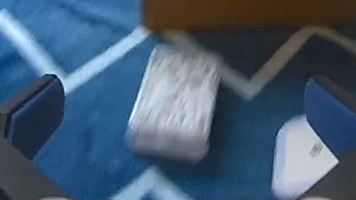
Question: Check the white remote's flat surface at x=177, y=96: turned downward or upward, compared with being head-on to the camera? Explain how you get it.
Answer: Normal (right, down, forward): (0.08, -0.59, -0.81)
Result: Up.

